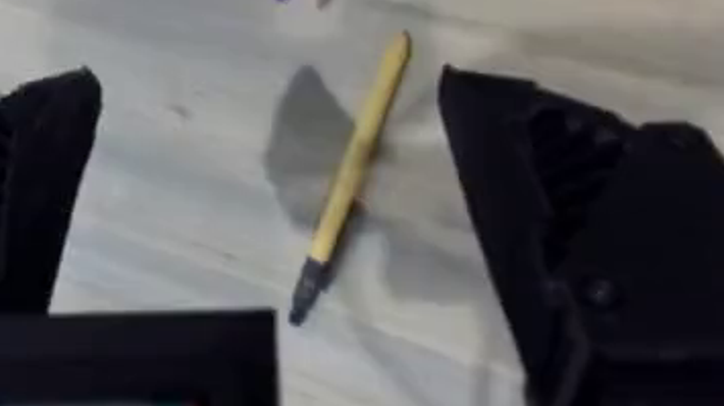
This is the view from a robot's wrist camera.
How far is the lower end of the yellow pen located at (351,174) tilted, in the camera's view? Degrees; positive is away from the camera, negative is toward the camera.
9
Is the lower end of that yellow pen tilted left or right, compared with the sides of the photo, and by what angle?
left by 21°
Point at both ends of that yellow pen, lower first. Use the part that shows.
(293,323) and (405,33)
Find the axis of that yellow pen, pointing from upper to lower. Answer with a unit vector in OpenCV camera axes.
x=-0.37, y=0.91, z=0.19
